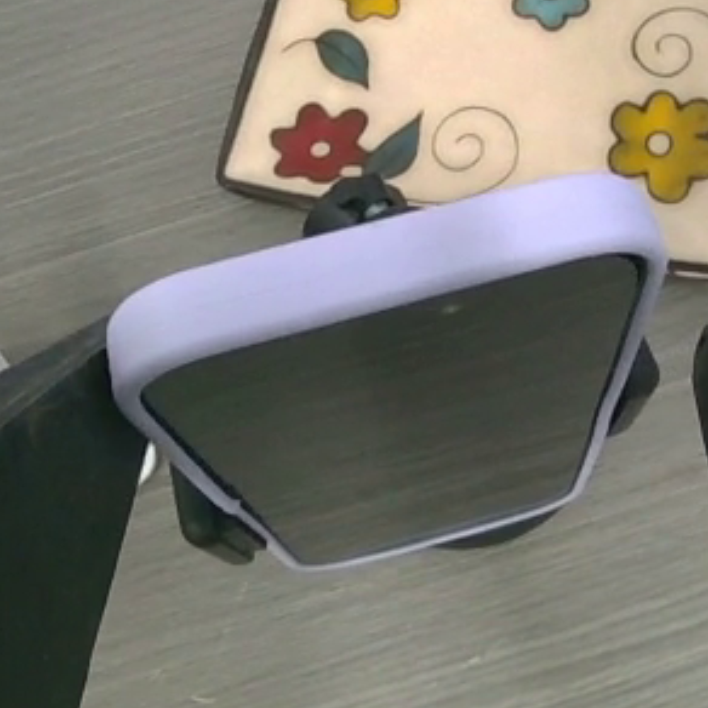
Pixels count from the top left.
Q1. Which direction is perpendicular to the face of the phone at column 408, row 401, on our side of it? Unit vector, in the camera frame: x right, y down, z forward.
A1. (0.22, 0.89, -0.40)

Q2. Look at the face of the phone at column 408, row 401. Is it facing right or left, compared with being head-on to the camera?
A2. Right

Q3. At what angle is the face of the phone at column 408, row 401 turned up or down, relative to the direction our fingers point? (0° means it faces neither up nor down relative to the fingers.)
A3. Down by 10°

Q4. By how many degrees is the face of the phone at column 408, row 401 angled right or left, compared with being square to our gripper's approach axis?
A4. Right by 16°

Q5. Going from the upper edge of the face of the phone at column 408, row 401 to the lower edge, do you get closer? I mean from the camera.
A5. No

